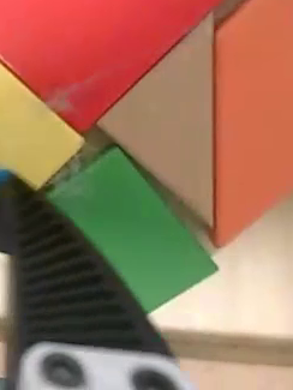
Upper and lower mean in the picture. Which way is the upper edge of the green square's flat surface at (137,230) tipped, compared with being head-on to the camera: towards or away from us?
towards

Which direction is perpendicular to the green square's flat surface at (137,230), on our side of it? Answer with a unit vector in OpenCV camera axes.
[0.10, 0.28, -0.96]

